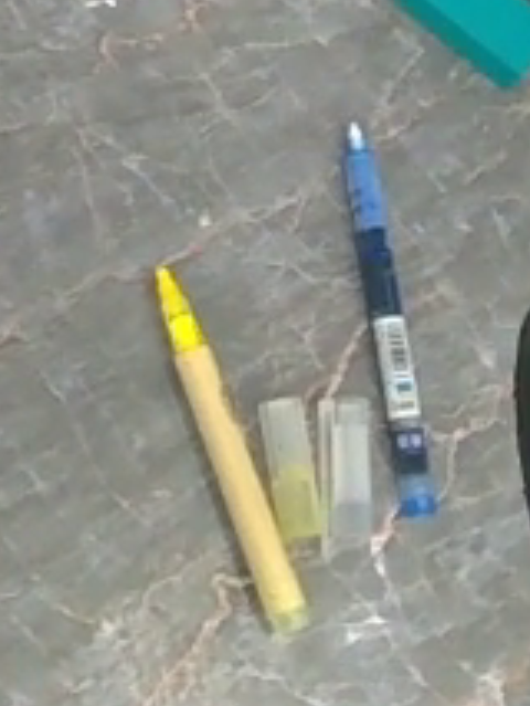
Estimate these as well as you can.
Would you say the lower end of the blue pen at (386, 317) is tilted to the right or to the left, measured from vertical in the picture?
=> To the right.
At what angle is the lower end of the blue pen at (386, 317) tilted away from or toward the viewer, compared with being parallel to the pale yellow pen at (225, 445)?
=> Toward the viewer by 4 deg.
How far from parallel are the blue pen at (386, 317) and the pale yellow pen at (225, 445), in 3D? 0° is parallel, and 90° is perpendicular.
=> 13 deg.
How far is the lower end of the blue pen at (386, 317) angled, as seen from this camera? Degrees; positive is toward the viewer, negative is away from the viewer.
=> 12
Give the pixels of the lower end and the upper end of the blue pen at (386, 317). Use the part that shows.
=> (421, 516) and (351, 124)
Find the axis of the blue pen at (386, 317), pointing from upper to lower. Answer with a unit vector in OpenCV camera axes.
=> x=0.14, y=0.97, z=-0.20
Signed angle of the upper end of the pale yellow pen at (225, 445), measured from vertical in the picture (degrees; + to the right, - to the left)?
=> -20
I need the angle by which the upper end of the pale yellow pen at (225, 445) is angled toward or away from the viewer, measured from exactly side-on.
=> Away from the viewer by 5 deg.
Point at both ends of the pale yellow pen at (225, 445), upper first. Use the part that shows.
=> (159, 267) and (295, 631)
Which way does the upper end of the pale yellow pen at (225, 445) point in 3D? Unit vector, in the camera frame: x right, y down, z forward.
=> x=-0.36, y=-0.92, z=0.14
